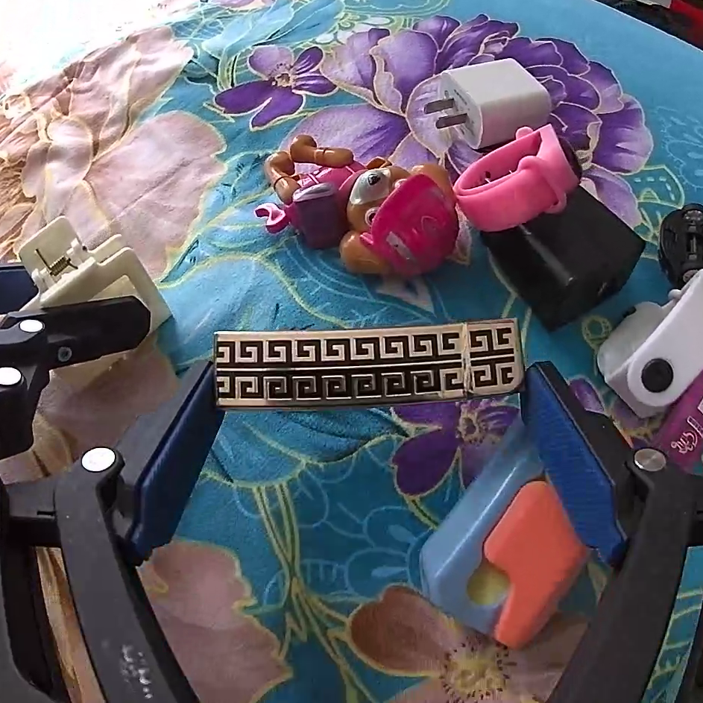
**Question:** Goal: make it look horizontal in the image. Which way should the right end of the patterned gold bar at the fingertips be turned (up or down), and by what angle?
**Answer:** Turn it down by 4 degrees.

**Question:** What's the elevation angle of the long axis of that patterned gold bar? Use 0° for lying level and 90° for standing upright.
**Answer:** 2 degrees.

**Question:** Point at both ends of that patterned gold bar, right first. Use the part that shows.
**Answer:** <522, 352> and <214, 375>

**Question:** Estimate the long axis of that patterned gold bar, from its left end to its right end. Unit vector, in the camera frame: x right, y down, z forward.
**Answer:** x=1.00, y=-0.07, z=-0.02

